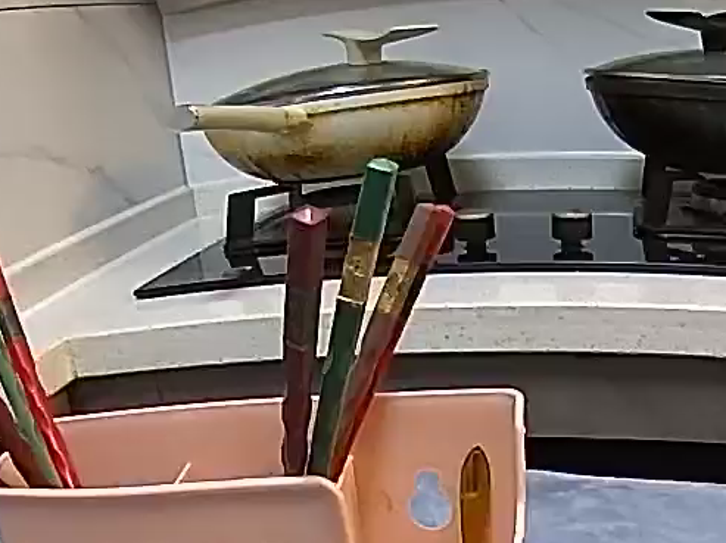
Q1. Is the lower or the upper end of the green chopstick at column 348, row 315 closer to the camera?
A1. the upper end

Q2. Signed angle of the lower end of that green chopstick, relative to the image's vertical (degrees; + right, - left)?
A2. -12

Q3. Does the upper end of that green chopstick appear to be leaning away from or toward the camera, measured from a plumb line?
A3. toward the camera

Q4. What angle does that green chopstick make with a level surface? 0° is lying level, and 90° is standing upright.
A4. 67 degrees

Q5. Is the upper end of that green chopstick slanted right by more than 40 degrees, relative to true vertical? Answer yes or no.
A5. no

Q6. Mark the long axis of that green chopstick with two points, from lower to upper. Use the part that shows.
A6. column 317, row 474 and column 383, row 158

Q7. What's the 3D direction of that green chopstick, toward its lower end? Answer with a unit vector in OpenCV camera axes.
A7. [-0.17, 0.85, 0.51]

